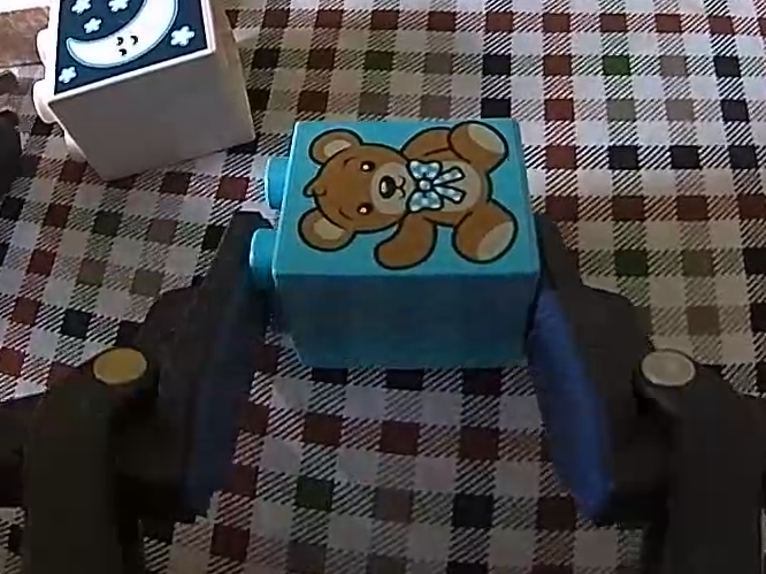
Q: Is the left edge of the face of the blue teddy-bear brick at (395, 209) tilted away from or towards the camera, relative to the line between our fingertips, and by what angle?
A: 2° away.
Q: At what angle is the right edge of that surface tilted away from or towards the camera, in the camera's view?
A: 2° towards.
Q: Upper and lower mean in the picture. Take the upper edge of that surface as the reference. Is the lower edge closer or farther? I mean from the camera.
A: Closer.
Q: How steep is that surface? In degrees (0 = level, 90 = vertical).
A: 12°.
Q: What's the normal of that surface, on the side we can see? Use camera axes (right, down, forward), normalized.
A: [-0.04, -0.52, -0.85]
